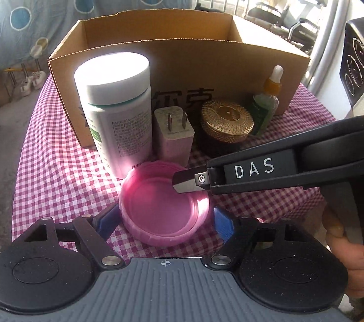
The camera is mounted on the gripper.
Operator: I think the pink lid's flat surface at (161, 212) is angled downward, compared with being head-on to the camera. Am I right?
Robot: no
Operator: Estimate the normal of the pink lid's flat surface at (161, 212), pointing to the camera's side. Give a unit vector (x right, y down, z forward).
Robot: [0.16, -0.56, -0.81]
